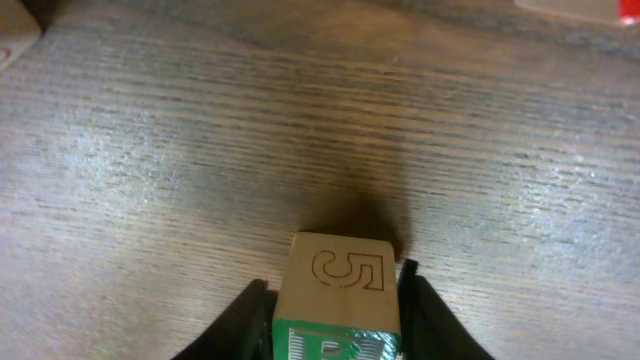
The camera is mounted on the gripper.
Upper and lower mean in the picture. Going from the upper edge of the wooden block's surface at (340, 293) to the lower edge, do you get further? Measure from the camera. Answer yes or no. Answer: no
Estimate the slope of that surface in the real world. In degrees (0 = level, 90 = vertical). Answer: 84 degrees
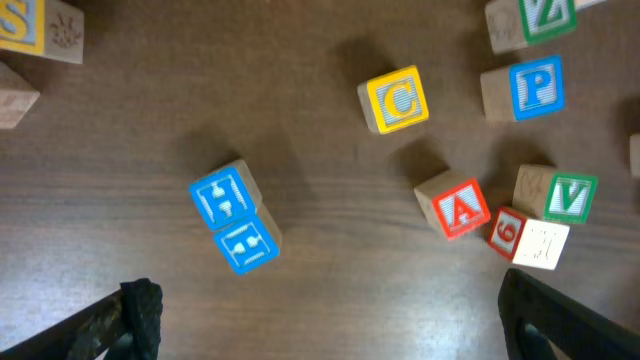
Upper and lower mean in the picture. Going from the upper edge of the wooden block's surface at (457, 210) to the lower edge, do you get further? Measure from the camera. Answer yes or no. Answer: yes
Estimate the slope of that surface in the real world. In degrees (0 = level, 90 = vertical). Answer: 1 degree
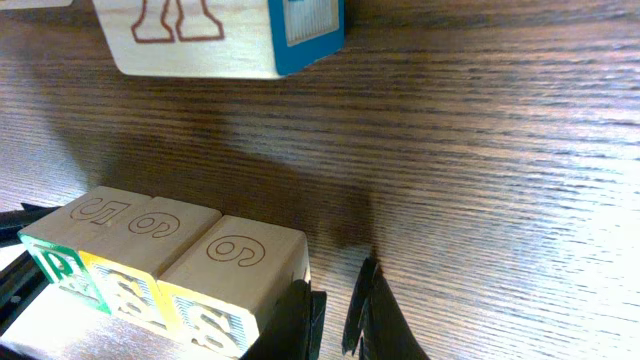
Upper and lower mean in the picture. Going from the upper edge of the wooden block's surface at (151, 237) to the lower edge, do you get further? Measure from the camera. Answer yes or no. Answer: no
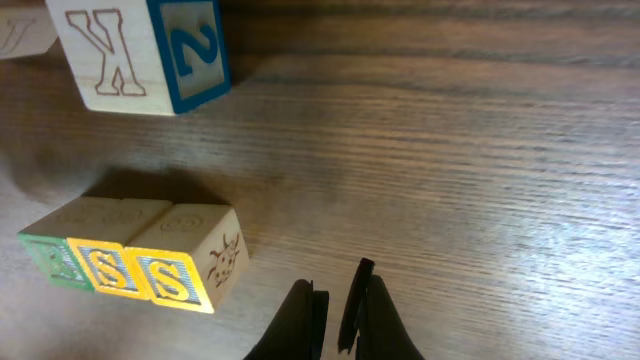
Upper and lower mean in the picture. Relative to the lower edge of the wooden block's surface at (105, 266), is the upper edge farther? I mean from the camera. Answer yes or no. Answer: no
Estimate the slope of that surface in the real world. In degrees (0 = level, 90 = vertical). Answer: 1 degree
